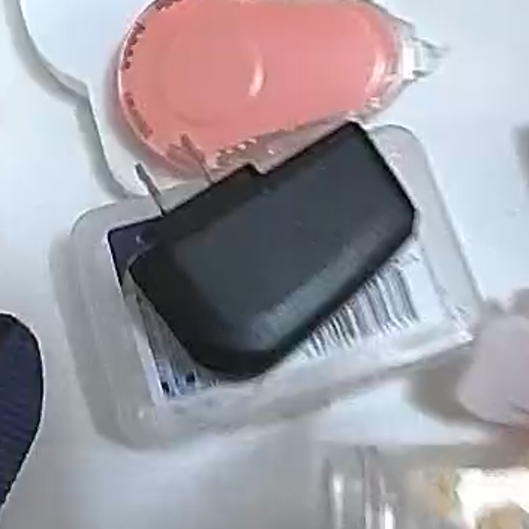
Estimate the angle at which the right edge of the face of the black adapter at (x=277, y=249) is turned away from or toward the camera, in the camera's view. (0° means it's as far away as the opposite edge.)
5° away from the camera
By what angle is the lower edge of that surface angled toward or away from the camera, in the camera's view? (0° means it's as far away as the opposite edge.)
9° toward the camera
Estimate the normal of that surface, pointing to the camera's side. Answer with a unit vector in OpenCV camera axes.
[0.07, -0.14, -0.99]
